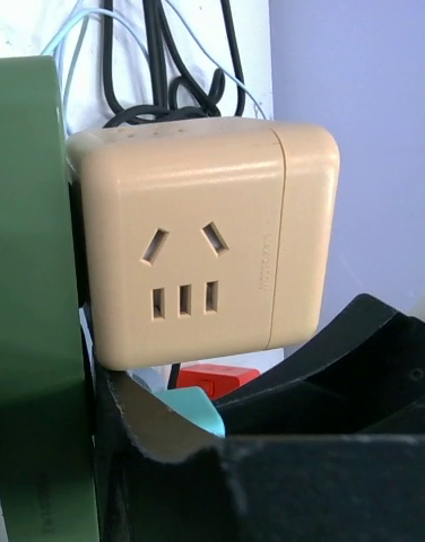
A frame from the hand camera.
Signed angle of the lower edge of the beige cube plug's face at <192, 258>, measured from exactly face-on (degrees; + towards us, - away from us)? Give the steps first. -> Normal (right, down, forward): x=0.35, y=0.37, z=-0.86
Result: -21
